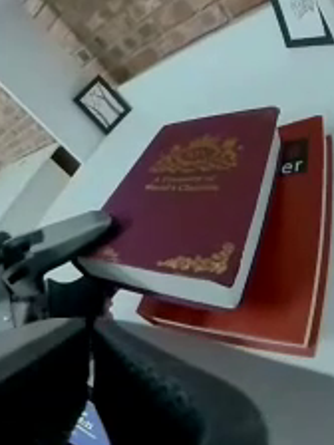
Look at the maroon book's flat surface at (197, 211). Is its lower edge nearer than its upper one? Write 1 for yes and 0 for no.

1

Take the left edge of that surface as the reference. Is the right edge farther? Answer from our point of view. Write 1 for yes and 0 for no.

0

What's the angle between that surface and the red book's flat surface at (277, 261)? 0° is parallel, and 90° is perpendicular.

15°

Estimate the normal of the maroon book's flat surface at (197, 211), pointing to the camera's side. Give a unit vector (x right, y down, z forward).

[-0.31, -0.68, -0.66]

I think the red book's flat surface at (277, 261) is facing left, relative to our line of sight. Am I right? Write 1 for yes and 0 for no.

1

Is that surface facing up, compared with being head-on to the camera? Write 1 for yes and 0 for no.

1

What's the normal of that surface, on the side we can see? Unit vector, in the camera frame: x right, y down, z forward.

[-0.55, -0.56, -0.62]

